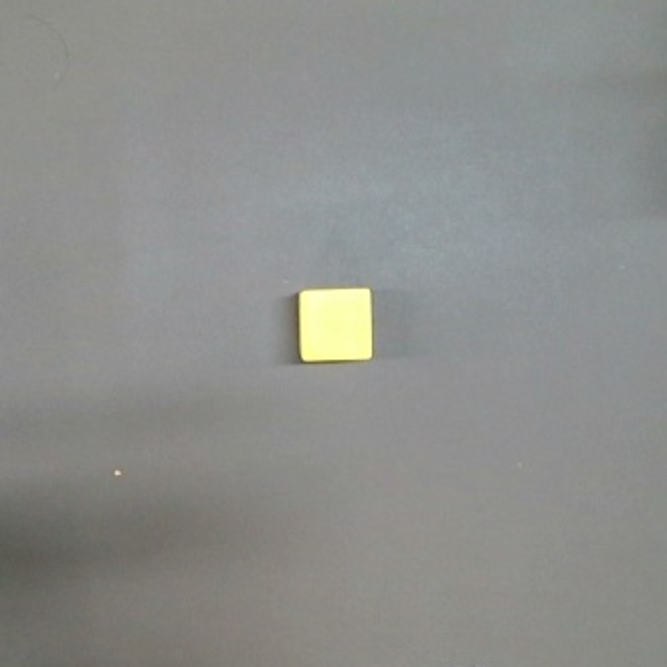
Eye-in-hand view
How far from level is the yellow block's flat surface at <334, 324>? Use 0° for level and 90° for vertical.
7 degrees

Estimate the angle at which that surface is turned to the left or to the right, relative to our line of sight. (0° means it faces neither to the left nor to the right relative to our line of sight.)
1 degree left

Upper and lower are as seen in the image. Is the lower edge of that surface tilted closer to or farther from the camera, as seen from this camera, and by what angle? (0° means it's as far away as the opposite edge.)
2 degrees closer

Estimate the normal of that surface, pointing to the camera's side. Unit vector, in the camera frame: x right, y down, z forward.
[-0.03, -0.02, -1.00]

